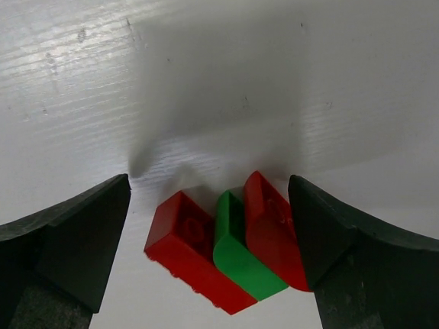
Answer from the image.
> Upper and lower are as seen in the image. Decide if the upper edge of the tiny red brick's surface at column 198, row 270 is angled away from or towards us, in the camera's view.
Towards
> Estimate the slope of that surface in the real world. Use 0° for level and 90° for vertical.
2 degrees
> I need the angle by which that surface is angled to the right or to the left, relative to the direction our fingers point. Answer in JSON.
{"direction": "left", "degrees": 2}
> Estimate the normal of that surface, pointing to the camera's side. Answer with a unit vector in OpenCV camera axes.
[-0.04, 0.55, -0.84]
